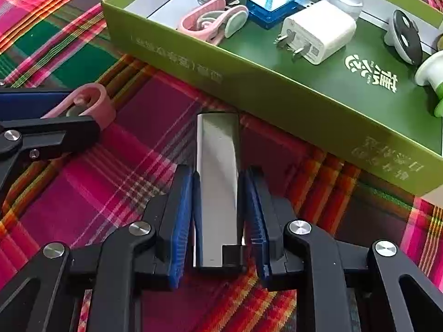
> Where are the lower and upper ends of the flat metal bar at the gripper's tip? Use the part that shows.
column 219, row 272 and column 217, row 111
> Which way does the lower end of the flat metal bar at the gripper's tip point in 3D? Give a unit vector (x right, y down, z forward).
x=0.02, y=0.90, z=-0.43
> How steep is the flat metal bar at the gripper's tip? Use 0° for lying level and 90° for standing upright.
1°.
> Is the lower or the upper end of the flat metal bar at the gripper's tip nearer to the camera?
Lower.
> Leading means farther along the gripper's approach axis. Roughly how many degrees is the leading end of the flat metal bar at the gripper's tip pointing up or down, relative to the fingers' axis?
37° up.
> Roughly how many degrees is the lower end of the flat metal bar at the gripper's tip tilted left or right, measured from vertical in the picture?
1° right.
